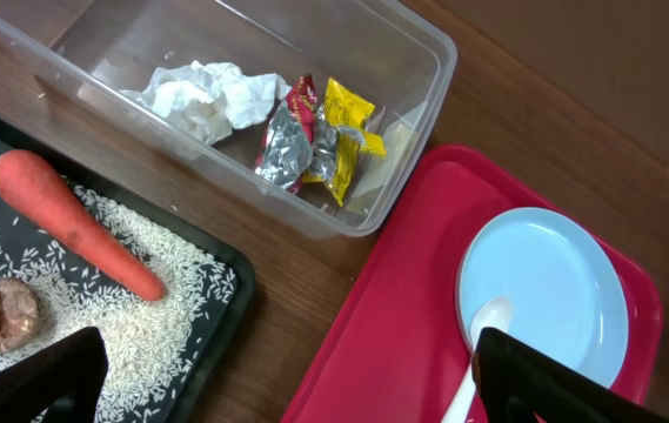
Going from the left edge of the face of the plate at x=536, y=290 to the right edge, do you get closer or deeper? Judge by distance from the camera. Deeper.
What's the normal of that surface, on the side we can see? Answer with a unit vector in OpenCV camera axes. x=0.31, y=-0.21, z=-0.93
